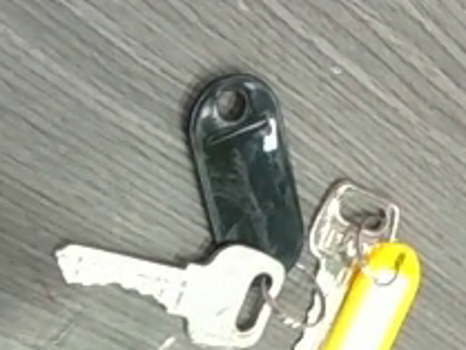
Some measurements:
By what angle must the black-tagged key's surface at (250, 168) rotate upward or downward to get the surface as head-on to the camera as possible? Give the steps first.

Normal (right, down, forward): x=0.53, y=0.15, z=-0.83
Result: turn it 10° up

